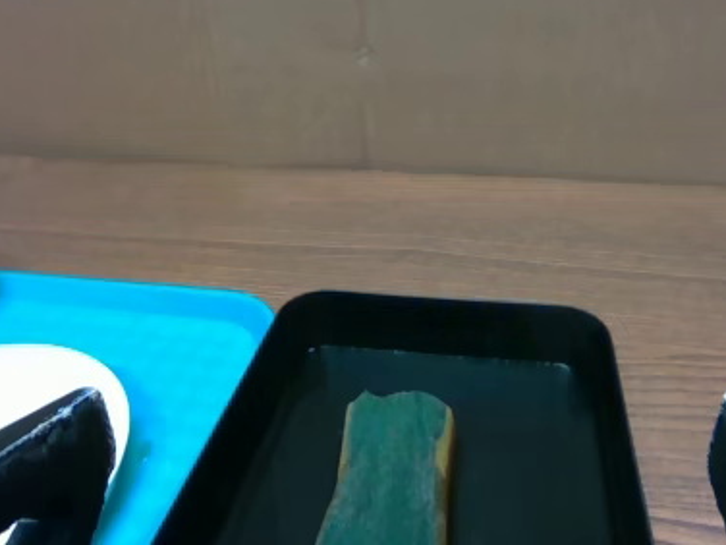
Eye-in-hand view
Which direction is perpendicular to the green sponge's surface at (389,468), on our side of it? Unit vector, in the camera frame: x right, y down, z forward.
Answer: [-0.17, -0.81, -0.56]
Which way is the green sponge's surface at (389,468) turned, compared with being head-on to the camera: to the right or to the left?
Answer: Left.
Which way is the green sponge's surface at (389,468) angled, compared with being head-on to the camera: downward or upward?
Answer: Up.
